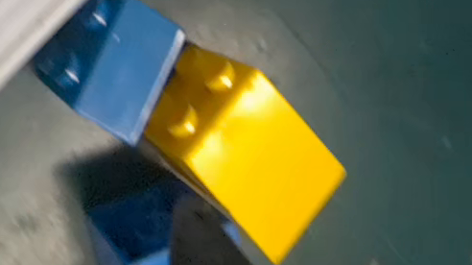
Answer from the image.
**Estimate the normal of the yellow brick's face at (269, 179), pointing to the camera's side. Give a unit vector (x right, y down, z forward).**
[0.53, 0.26, -0.81]

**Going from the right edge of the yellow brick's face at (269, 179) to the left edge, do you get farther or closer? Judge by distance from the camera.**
closer

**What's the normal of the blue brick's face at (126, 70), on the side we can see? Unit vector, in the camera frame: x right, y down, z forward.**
[0.49, 0.27, -0.83]

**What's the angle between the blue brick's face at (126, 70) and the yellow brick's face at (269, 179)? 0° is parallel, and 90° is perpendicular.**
2°

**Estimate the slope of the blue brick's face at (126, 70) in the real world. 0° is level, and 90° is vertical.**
2°

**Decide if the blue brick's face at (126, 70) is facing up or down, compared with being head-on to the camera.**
down

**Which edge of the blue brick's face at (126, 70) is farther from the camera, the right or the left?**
the right edge

